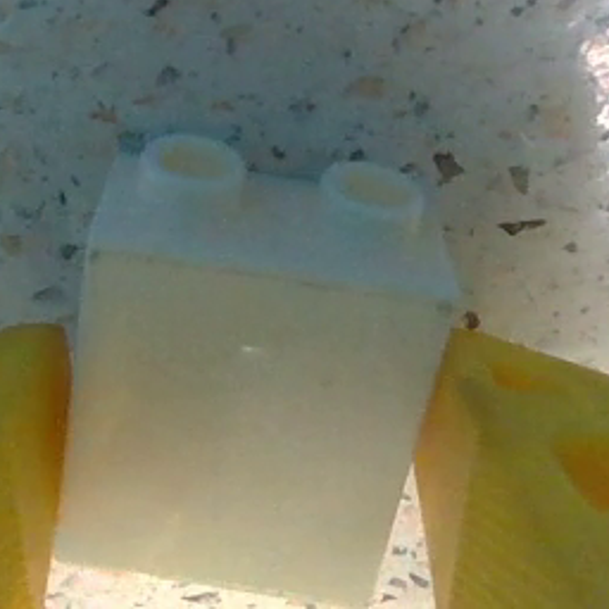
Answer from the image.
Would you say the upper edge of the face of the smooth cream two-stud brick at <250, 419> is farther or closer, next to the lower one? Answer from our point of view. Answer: Closer
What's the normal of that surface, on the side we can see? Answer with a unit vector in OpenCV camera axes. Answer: (0.02, 0.57, -0.82)
